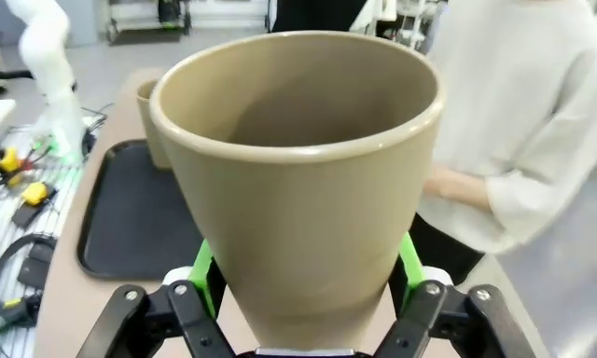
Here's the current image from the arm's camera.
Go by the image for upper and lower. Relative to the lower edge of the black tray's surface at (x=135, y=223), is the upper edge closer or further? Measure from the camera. Further
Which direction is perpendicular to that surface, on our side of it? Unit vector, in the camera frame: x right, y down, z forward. (0.09, -0.74, -0.66)
